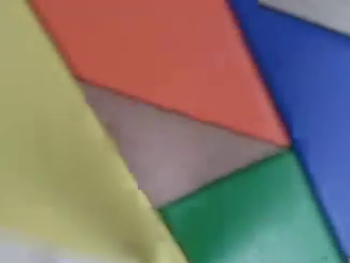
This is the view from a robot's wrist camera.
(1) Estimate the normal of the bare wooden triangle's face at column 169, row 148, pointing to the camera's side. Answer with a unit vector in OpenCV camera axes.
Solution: x=-0.11, y=0.27, z=-0.96
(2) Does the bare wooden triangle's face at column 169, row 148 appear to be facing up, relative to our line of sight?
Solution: no
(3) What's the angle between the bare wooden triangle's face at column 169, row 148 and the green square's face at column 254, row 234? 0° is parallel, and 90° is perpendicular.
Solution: 0 deg
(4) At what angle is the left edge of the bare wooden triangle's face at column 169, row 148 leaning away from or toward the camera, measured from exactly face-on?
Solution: 7 deg away
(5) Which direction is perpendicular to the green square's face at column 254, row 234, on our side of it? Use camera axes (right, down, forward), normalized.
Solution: x=-0.12, y=0.27, z=-0.96
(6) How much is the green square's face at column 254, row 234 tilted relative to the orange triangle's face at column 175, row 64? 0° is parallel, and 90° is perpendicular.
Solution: 2 deg
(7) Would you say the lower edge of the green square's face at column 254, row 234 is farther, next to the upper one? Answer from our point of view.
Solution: yes
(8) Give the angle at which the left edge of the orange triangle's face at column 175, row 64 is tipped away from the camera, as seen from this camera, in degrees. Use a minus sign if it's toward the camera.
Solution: 7
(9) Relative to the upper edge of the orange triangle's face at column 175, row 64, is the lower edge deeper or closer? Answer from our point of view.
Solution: deeper
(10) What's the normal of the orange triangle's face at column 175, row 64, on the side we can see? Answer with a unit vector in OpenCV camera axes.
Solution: x=-0.13, y=0.30, z=-0.94
